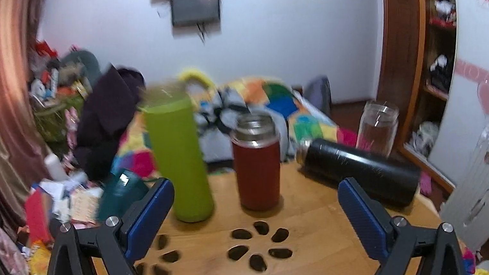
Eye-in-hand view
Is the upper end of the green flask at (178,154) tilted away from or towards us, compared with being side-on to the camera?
towards
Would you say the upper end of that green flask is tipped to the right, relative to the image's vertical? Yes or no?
no
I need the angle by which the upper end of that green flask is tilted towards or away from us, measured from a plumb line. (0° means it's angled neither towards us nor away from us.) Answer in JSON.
{"direction": "away", "degrees": 2}
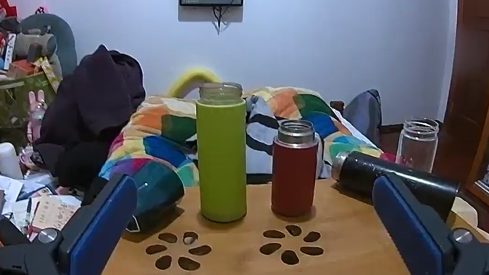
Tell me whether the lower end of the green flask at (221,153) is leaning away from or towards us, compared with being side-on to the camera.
away
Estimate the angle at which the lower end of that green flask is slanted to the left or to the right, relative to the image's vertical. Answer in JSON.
{"direction": "right", "degrees": 1}
